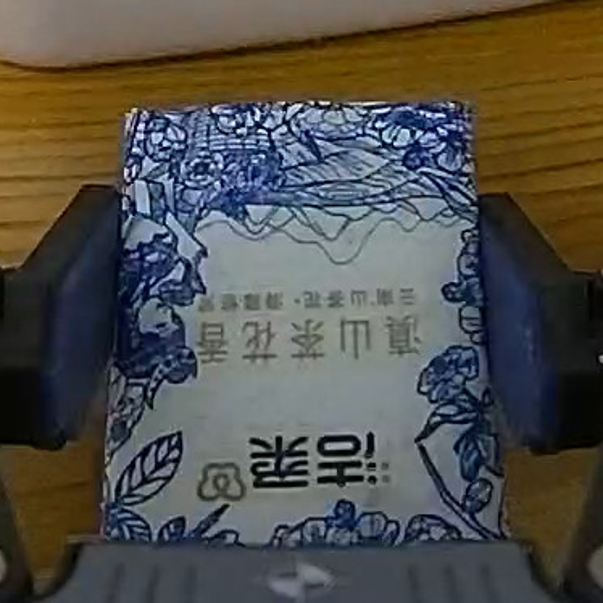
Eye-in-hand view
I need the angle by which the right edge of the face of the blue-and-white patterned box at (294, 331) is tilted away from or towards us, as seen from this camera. towards by 2°
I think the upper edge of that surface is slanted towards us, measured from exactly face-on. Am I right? no
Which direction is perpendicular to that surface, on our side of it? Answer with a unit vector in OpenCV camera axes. x=-0.03, y=-0.31, z=-0.95
